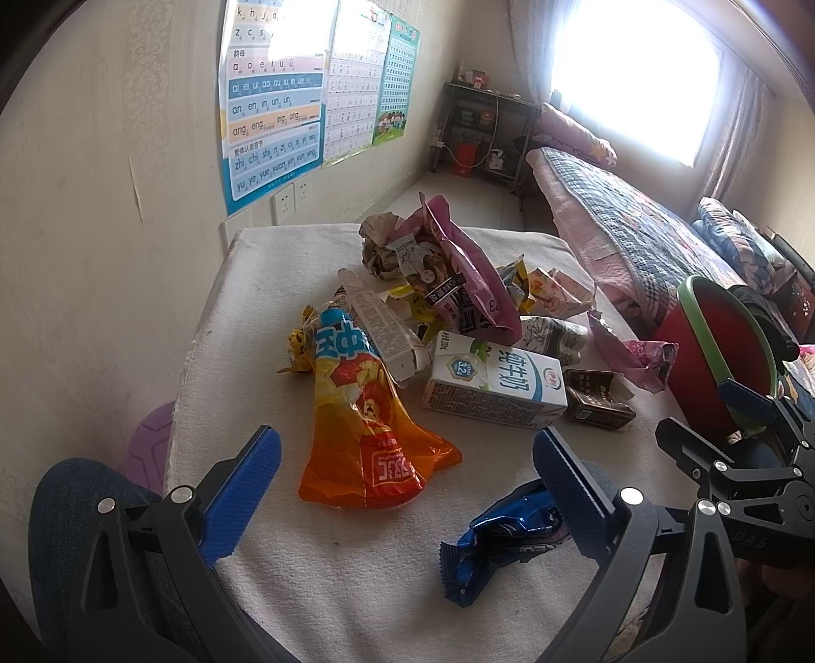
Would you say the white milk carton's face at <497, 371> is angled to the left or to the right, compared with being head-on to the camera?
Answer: right
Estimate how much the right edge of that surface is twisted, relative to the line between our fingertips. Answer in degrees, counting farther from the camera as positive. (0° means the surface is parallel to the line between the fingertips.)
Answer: 8
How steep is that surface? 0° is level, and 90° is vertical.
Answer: 1 degree
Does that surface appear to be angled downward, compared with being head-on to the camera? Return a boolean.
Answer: false
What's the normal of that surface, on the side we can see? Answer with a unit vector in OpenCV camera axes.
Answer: [0.15, -0.70, -0.70]
